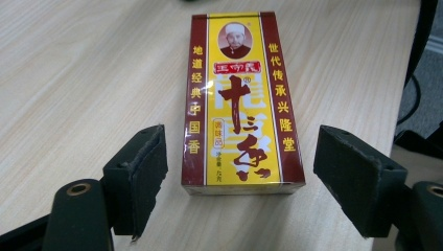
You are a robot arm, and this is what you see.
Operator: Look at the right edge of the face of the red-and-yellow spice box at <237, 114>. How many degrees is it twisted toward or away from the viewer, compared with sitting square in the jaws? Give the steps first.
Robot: Normal (right, down, forward): (-0.03, -0.44, -0.90)
Line between the fingertips: (1.00, 0.00, 0.00)
Result: 2 degrees toward
